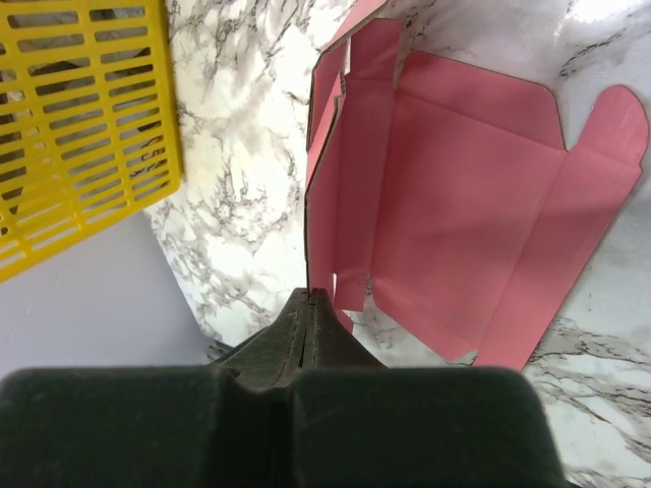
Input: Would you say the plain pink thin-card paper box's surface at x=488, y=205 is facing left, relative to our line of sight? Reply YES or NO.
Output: YES
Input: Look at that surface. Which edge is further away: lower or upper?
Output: the lower edge
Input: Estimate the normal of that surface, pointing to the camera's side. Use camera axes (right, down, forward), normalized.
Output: x=-0.73, y=0.41, z=-0.55
